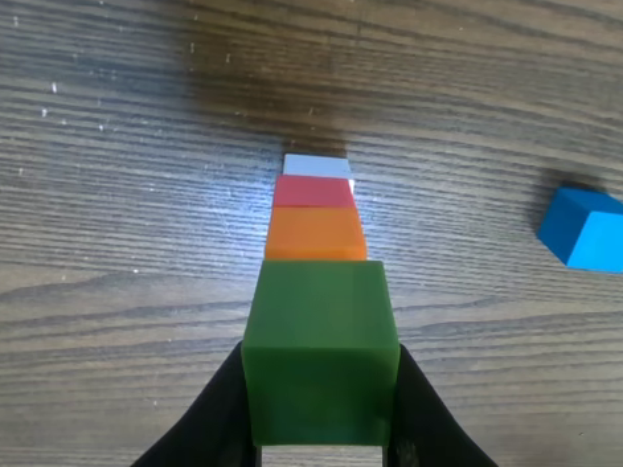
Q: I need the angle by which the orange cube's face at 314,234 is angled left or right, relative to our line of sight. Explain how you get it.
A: Normal (right, down, forward): (-0.03, -0.86, -0.51)
Result: Left by 3°.
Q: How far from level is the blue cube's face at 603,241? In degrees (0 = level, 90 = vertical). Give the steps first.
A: Normal (right, down, forward): (-0.01, 0.43, -0.90)
Up: (0.03, 0.44, -0.90)
Result: 2°.
